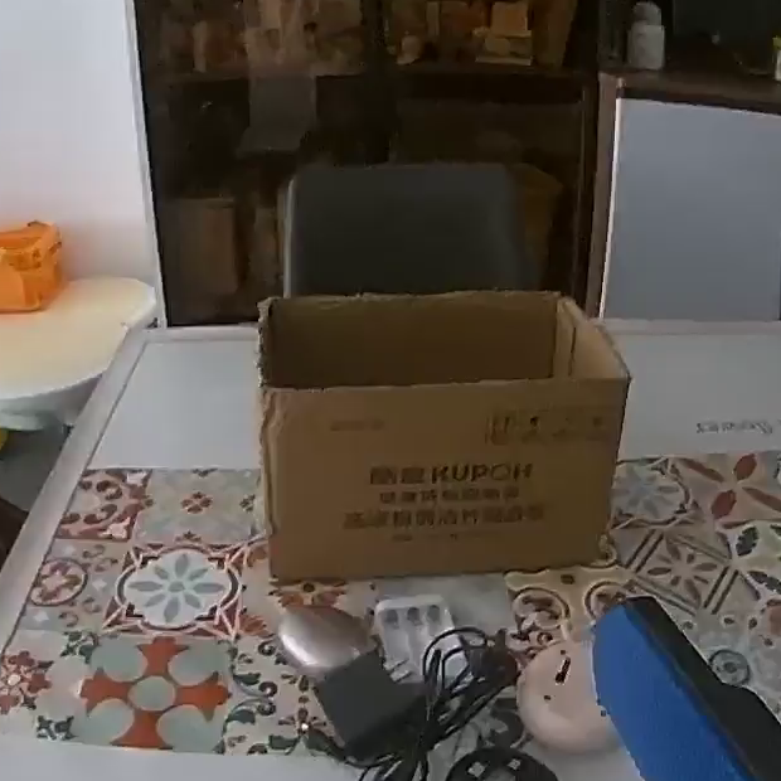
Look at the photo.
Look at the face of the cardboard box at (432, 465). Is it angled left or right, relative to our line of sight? right
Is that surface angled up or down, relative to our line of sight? down
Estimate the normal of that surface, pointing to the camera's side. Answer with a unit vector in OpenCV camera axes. x=0.09, y=0.48, z=-0.87
